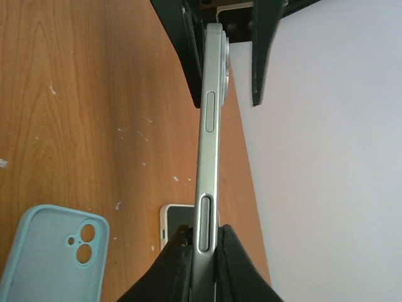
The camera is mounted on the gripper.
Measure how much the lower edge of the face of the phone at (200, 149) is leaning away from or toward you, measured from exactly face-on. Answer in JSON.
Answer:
{"direction": "toward", "degrees": 23}
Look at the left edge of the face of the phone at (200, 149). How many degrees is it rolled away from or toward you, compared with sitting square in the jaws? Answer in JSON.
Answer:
{"direction": "away", "degrees": 1}
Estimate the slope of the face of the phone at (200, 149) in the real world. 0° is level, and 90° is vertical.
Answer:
62 degrees
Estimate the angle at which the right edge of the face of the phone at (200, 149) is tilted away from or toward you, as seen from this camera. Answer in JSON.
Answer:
{"direction": "toward", "degrees": 3}
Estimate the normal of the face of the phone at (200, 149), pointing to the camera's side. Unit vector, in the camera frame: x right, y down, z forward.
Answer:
x=-0.04, y=-0.38, z=-0.92
